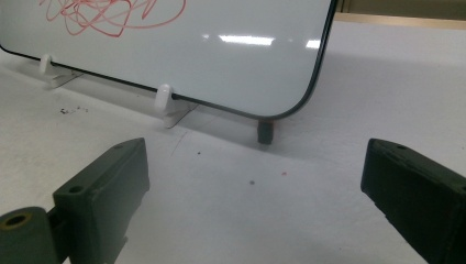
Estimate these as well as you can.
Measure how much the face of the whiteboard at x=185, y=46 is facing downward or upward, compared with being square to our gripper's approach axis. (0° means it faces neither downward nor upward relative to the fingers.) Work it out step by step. Normal (right, down, forward): x=-0.40, y=0.03, z=-0.91
Fingers: x=-0.01, y=-0.31, z=0.95
Result: upward by 16 degrees
